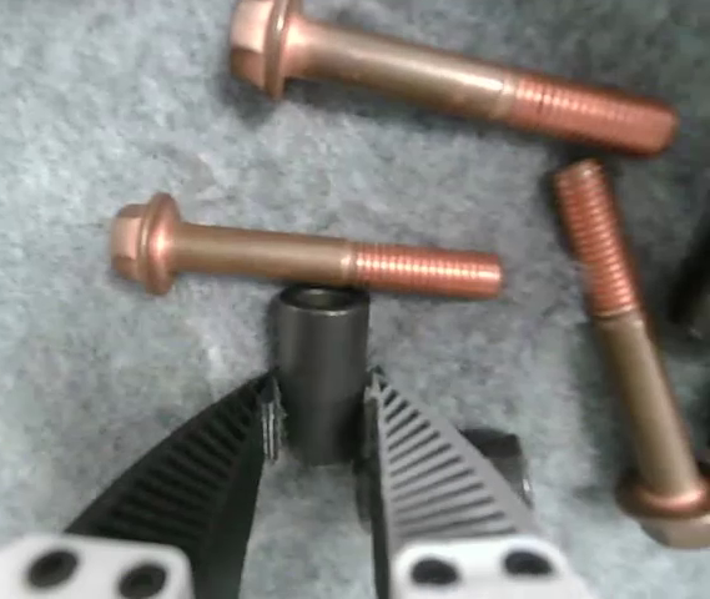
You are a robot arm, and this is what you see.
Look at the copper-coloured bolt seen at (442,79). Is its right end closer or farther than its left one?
Farther.
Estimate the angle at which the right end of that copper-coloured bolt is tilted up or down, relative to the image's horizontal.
13° down.
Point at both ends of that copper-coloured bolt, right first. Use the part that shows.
(673,134) and (230,30)
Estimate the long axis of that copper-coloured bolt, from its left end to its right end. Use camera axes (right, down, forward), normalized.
x=0.97, y=0.23, z=0.08
